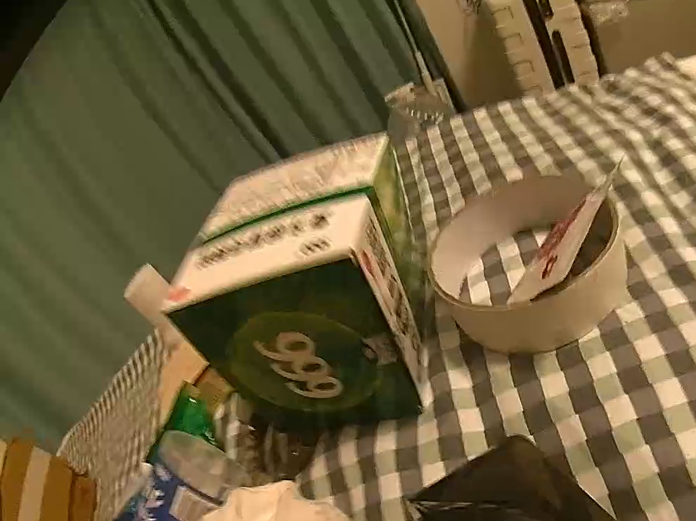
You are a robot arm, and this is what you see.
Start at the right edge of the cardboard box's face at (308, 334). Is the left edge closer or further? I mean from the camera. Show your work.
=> Normal (right, down, forward): (-0.15, 0.63, -0.76)
Result: Further
